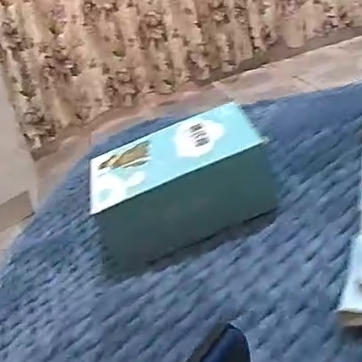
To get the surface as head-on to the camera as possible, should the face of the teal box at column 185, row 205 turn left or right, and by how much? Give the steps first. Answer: Normal (right, down, forward): x=0.12, y=0.39, z=-0.91
Result: Turn it 8° left
